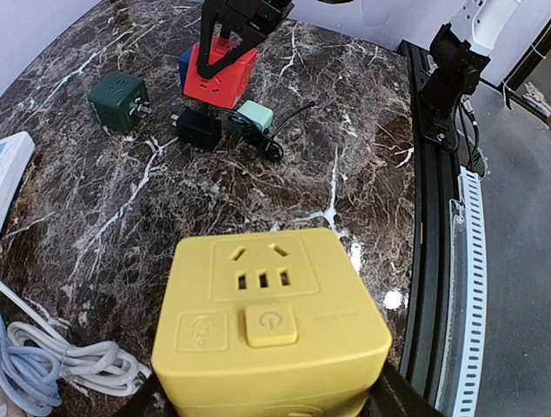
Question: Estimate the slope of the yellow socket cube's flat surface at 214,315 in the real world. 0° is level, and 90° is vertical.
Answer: 37°.

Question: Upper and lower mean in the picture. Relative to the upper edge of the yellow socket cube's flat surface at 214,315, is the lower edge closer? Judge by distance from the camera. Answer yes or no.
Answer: Yes.

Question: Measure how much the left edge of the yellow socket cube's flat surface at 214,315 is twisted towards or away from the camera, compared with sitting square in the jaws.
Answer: 0°.

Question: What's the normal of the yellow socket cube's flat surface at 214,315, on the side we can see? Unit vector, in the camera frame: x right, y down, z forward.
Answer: (-0.02, -0.88, -0.47)

